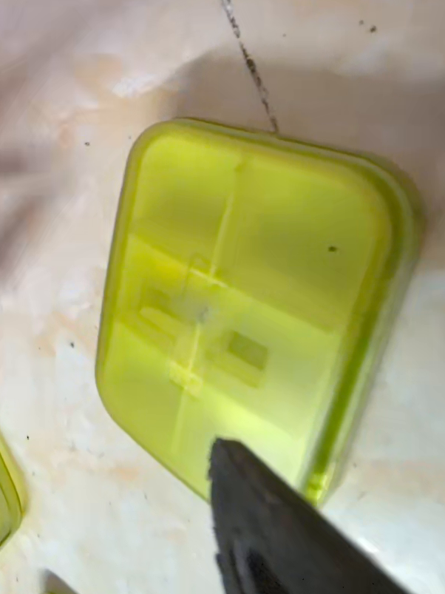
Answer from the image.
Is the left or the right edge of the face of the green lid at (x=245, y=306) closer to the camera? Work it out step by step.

Normal (right, down, forward): [-0.55, 0.23, -0.80]
Result: The right edge.

